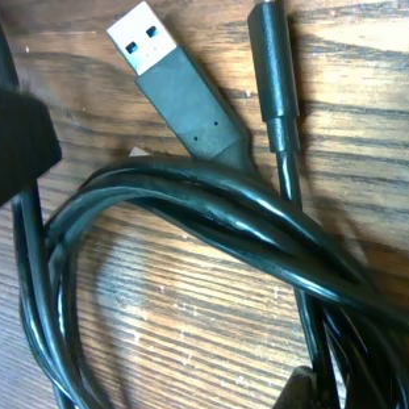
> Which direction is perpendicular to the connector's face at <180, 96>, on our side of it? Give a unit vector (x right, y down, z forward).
(-0.34, 0.13, -0.93)
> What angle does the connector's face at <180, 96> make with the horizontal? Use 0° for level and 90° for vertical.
22 deg
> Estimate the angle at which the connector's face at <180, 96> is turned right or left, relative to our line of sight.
left by 23 deg
